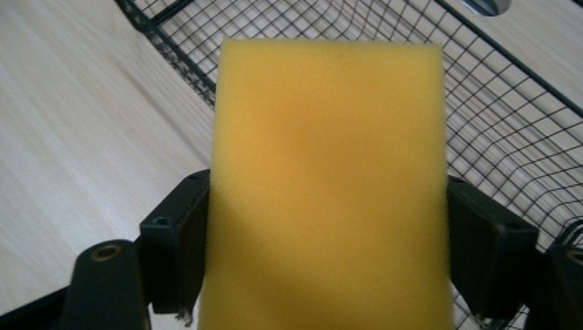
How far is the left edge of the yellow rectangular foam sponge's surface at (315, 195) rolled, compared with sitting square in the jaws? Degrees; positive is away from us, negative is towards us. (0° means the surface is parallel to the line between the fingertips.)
0
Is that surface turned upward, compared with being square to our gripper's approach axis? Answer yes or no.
yes
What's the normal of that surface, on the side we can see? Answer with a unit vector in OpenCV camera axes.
x=0.01, y=-0.12, z=-0.99
